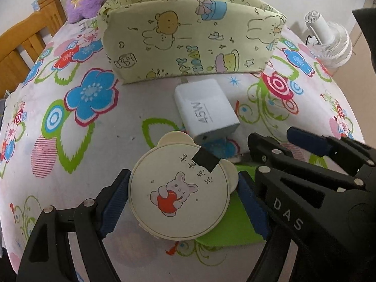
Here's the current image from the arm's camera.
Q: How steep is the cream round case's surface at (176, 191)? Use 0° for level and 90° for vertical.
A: 1 deg.
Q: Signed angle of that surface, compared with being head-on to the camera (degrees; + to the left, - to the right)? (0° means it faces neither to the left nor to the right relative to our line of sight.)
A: 0
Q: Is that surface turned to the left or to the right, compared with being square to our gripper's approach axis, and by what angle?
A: 2 deg to the right.
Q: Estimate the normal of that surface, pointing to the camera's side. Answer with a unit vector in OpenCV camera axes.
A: [0.07, -0.36, -0.93]
